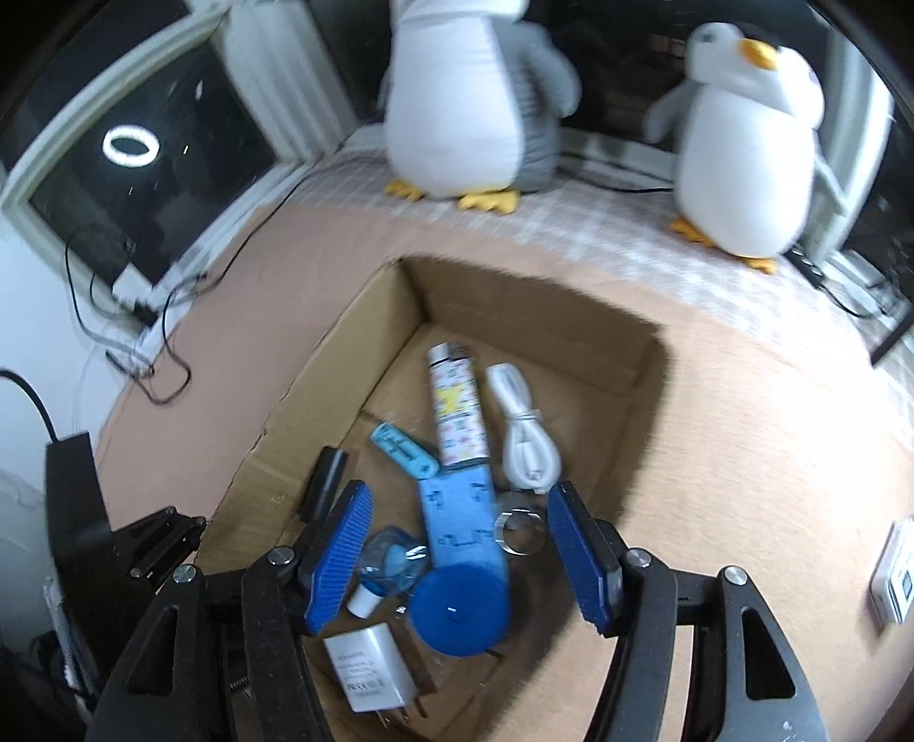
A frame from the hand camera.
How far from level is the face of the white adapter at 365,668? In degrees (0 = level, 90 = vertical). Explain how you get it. Normal (right, down, forward): x=-0.25, y=-0.47, z=-0.85
Up: x=-0.22, y=-0.48, z=-0.85
Result: 2°
